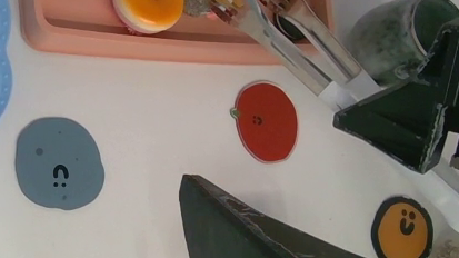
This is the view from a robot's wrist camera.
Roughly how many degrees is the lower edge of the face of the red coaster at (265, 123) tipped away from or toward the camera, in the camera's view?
toward the camera by 12°
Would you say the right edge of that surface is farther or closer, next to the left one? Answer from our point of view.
farther
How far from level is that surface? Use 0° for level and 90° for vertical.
1°
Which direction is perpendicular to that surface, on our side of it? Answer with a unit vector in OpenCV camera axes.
x=0.56, y=-0.16, z=-0.81
